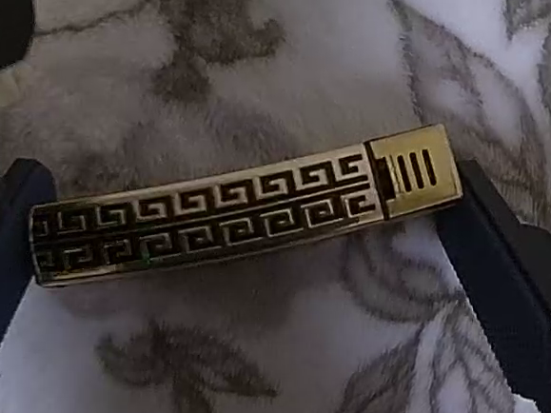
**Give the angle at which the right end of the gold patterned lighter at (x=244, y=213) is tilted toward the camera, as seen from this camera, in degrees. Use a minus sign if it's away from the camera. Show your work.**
Ends: right (x=454, y=155); left (x=29, y=251)
Axis, left to right (right, down, forward): (0.97, -0.23, 0.09)
Result: -2

